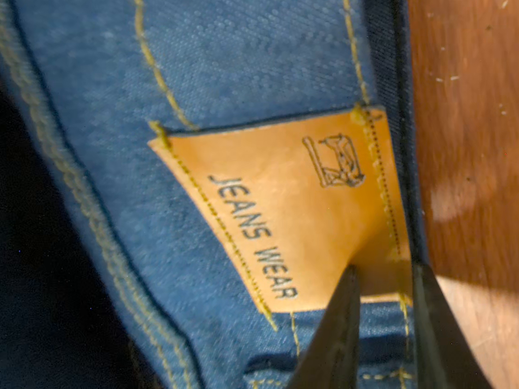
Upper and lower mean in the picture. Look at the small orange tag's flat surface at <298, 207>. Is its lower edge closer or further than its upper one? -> Further
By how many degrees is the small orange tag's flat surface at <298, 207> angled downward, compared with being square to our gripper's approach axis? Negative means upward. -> -2
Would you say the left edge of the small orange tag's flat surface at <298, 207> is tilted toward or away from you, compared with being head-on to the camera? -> Away from me
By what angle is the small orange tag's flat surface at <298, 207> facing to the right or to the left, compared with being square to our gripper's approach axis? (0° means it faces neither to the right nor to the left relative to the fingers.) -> To the left by 3°
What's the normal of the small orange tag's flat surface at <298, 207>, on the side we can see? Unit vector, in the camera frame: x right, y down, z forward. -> x=-0.36, y=0.62, z=-0.70
